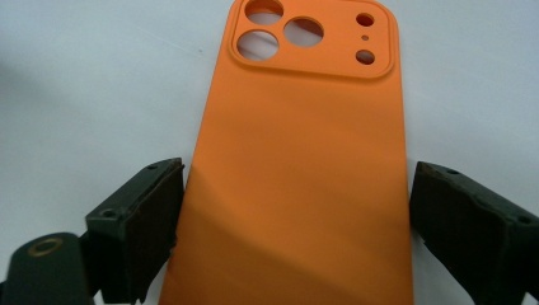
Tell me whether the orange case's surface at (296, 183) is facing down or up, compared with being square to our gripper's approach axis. up
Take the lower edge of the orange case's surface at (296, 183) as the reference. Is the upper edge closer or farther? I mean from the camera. farther
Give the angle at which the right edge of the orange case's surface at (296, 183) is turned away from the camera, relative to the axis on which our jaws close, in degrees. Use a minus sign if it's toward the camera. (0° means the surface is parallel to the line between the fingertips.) -1
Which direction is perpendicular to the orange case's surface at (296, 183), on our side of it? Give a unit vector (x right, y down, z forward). x=-0.02, y=-0.35, z=-0.94
